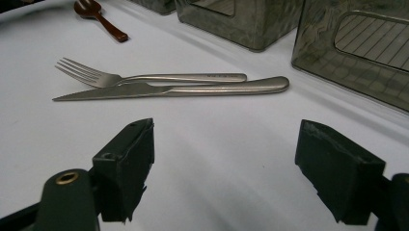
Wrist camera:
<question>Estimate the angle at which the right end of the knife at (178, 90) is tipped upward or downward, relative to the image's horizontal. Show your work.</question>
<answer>Ends: right (288, 87); left (52, 95)
Result: 2° up.</answer>
